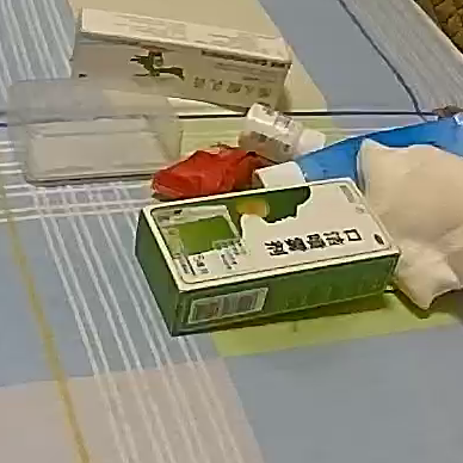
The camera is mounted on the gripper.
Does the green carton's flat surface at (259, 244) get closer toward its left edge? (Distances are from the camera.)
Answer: yes
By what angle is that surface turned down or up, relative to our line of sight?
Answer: up by 45 deg
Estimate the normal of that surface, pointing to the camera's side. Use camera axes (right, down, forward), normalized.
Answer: (0.17, -0.71, -0.69)
